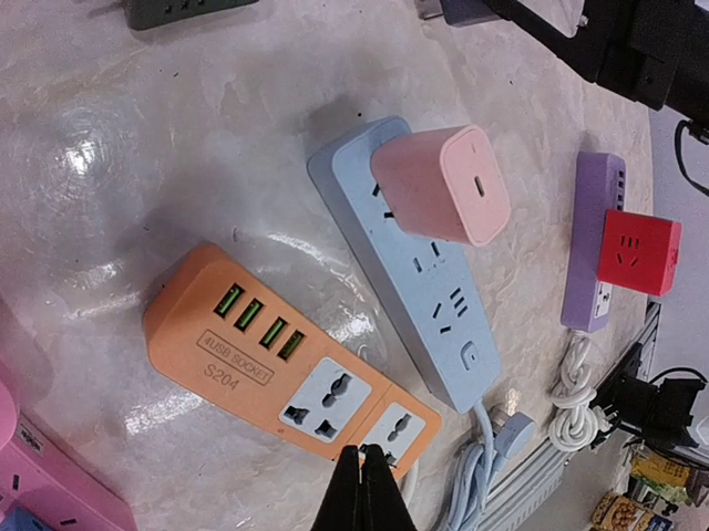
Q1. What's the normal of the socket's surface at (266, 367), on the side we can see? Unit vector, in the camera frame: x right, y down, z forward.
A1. x=0.51, y=0.18, z=-0.84

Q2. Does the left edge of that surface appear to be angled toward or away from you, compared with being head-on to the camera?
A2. Toward.

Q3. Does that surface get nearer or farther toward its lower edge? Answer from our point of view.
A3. Farther.

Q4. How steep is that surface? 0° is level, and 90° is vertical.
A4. 1°.

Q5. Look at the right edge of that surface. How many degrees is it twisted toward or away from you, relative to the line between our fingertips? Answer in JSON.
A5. {"direction": "away", "degrees": 31}

